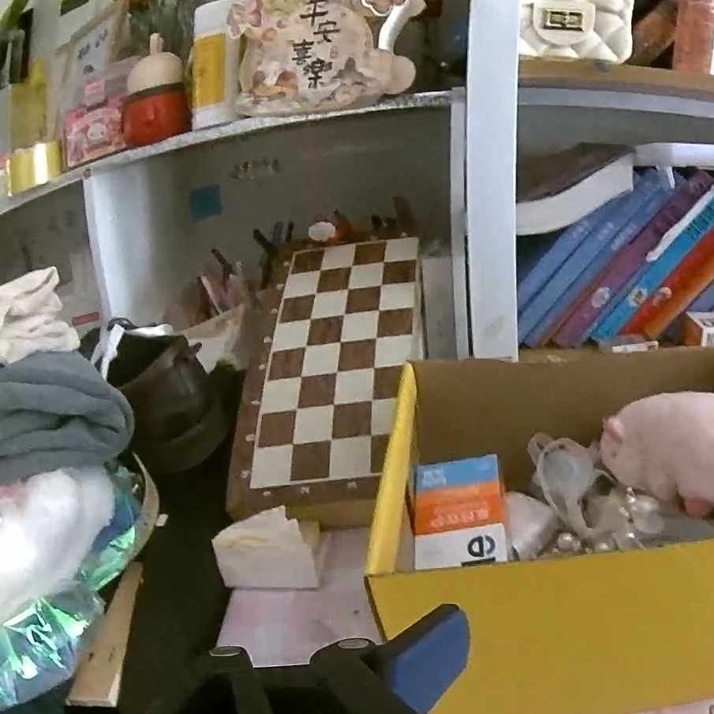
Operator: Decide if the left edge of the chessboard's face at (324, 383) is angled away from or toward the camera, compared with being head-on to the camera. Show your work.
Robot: Normal (right, down, forward): x=-0.21, y=-0.63, z=-0.75
Result: away
